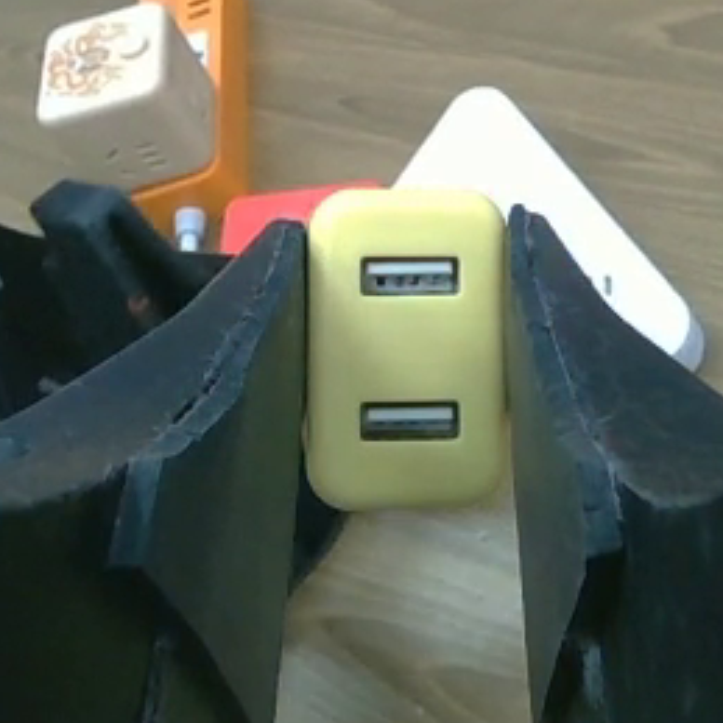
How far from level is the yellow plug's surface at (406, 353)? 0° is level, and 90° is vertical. 39 deg
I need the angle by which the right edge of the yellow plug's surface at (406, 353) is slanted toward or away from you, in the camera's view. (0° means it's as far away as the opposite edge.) 2 deg away
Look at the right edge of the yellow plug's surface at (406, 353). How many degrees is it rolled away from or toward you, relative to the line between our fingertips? 5 deg away
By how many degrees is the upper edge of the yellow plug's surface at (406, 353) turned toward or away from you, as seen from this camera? 4 deg toward
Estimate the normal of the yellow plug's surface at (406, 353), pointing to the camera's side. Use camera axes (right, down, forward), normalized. [0.00, 0.08, -1.00]
